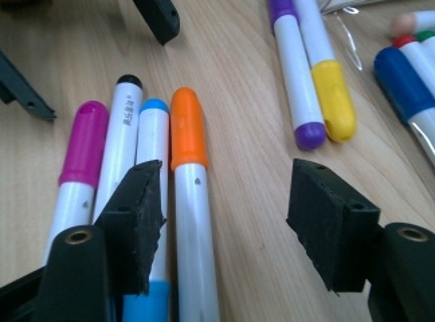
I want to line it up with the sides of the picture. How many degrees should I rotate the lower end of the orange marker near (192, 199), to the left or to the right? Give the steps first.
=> Ends: lower (201, 321); upper (183, 87)
Result: turn it left by 5°
